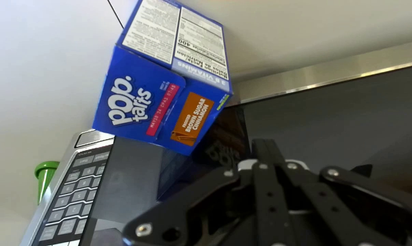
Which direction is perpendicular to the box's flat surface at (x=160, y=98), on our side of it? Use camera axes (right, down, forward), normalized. x=0.05, y=0.70, z=-0.71
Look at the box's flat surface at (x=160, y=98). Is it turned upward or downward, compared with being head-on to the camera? down
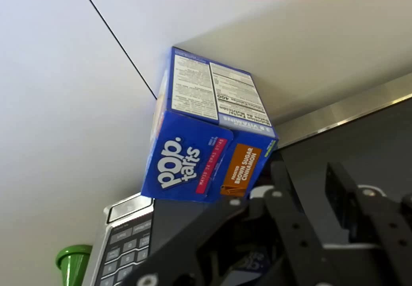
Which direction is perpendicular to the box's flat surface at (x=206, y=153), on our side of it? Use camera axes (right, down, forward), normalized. x=0.09, y=0.60, z=-0.79
